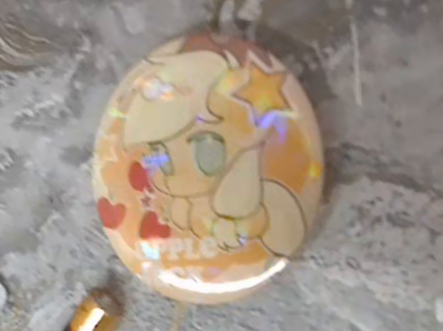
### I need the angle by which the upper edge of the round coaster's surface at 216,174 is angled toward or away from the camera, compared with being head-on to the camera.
0 deg

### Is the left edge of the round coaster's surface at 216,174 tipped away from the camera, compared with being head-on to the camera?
yes

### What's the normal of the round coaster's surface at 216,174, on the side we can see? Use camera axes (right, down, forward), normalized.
[-0.37, -0.01, -0.93]

